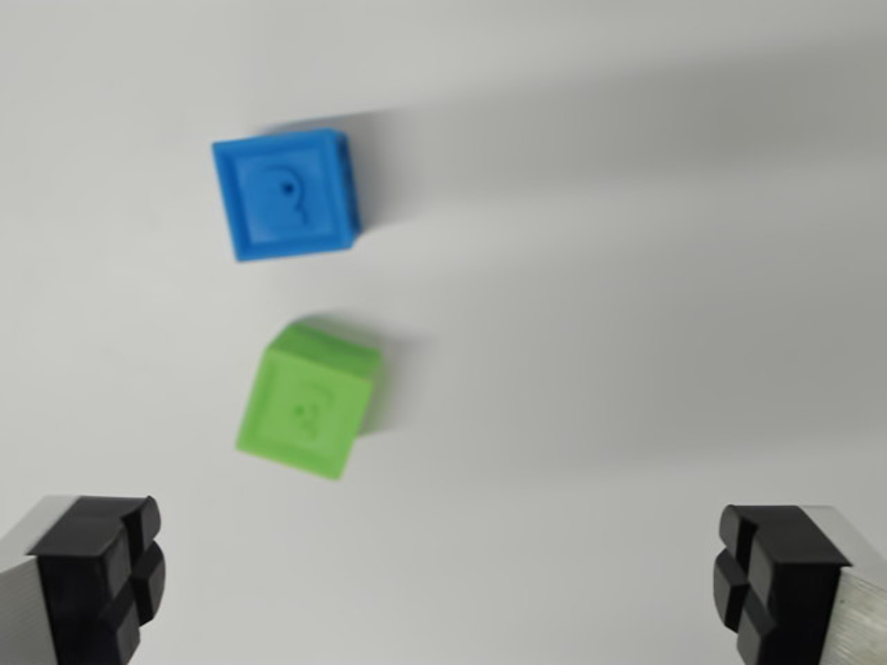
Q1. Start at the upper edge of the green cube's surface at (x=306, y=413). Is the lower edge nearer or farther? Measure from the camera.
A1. Farther

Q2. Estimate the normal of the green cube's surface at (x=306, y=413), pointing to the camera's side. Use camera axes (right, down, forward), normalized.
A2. x=0.01, y=0.23, z=-0.97

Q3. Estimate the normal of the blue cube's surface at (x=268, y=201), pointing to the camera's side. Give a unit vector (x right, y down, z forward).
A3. x=0.02, y=0.28, z=-0.96

